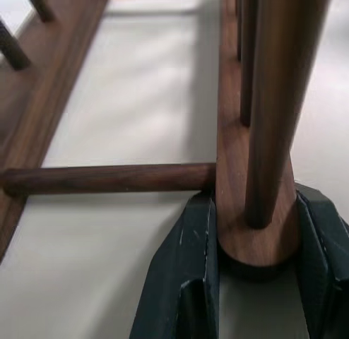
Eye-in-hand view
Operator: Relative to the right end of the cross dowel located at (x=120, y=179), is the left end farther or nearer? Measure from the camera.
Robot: farther
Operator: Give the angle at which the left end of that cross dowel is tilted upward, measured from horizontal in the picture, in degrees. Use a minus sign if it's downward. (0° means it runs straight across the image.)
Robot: -1
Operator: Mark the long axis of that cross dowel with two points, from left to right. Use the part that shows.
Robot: (x=0, y=182) and (x=215, y=177)
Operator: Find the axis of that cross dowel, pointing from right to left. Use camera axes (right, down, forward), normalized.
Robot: (-0.97, 0.03, 0.22)
